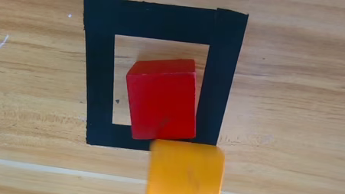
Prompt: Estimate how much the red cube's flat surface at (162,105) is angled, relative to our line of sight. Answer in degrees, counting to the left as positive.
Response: 5

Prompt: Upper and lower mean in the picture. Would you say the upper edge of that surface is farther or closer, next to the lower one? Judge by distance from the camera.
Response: closer

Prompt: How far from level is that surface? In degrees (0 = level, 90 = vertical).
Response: 1°

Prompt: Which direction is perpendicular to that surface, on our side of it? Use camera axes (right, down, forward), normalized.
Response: [-0.05, 0.31, -0.95]

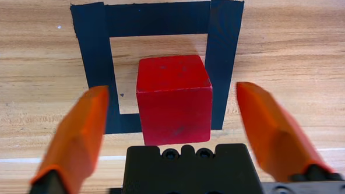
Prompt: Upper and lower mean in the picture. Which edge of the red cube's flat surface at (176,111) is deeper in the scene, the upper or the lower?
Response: lower

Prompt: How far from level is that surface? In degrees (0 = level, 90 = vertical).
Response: 2°

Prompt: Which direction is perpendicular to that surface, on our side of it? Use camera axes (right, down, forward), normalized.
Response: [0.10, 0.55, -0.83]

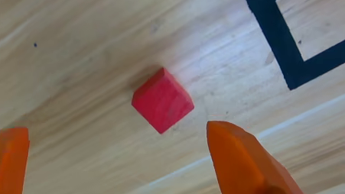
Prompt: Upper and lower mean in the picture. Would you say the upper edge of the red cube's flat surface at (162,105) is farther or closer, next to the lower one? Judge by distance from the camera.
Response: closer

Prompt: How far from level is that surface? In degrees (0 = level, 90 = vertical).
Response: 2°

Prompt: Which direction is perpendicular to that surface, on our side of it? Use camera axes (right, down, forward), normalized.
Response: [0.04, 0.26, -0.97]

